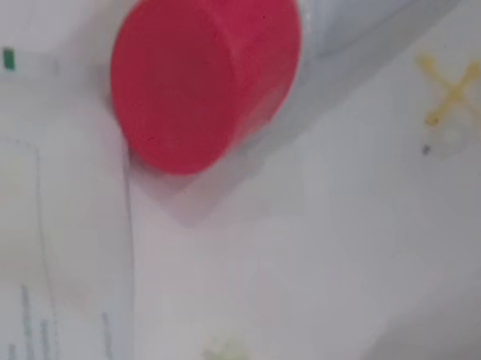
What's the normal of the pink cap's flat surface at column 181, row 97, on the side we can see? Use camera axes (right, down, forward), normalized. (-0.29, 0.24, -0.92)
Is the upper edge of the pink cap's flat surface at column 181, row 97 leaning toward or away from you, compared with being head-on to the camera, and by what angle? toward by 11 degrees
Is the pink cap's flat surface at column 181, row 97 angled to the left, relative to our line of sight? yes
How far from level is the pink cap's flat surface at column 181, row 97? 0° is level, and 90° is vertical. 69 degrees
